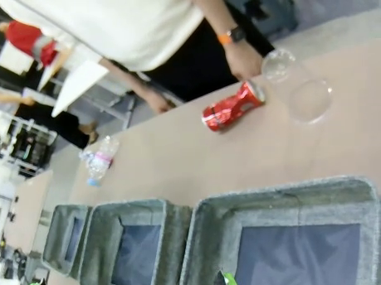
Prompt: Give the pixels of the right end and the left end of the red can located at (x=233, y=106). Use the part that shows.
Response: (x=261, y=88) and (x=205, y=125)

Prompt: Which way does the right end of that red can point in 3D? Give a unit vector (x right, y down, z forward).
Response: [0.74, -0.47, -0.47]

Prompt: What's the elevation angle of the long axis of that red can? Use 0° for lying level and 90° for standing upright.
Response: 3 degrees

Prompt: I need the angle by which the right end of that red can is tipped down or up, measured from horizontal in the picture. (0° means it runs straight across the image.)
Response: up by 33 degrees

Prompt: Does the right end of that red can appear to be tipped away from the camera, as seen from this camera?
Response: no

